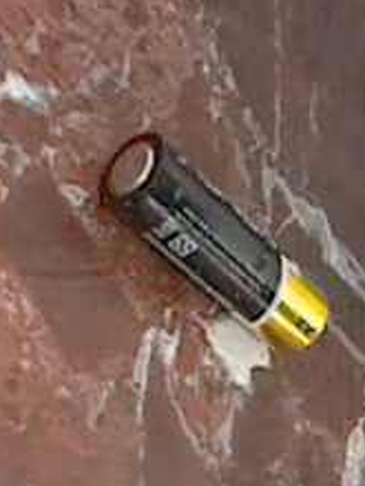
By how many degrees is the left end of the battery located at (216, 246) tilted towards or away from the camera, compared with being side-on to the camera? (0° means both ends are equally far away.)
towards the camera by 36°
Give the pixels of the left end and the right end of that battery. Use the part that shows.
(111, 157) and (320, 334)
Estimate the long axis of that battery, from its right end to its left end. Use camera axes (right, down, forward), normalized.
(-0.65, -0.51, -0.57)
